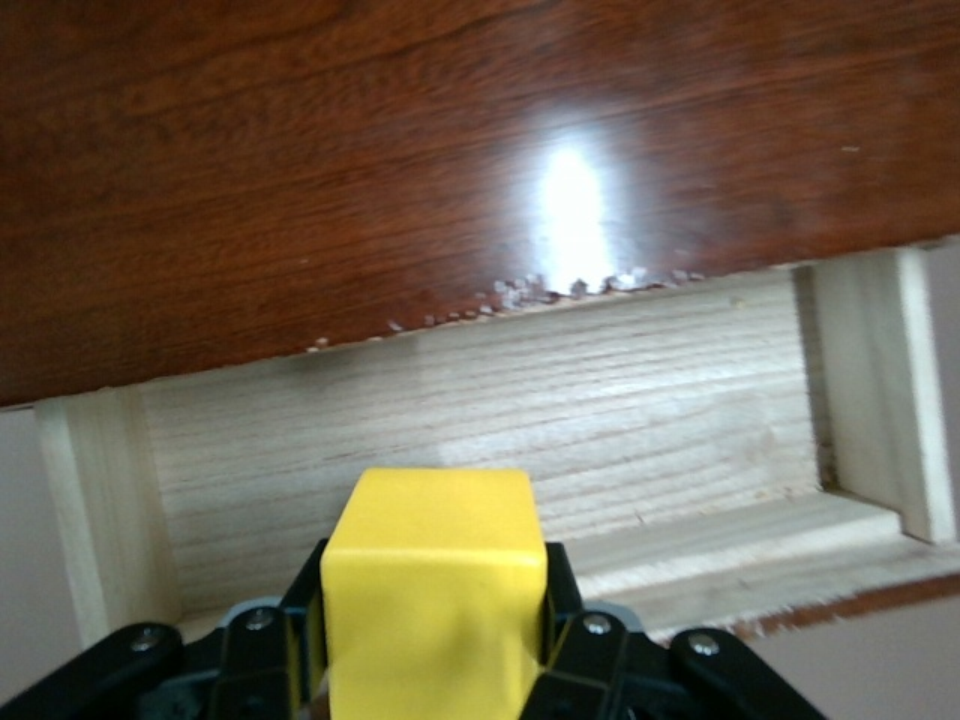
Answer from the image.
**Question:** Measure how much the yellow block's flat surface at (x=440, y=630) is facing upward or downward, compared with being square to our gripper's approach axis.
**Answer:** Down by 3°

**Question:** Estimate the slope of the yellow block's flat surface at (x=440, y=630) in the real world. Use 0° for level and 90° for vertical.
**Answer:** 10°

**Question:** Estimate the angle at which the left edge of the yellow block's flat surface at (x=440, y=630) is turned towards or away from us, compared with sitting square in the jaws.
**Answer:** 0°

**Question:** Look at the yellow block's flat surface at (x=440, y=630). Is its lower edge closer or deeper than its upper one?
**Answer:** Deeper

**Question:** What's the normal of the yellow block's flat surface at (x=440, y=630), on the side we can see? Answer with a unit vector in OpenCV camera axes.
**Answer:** (0.00, 0.17, -0.99)

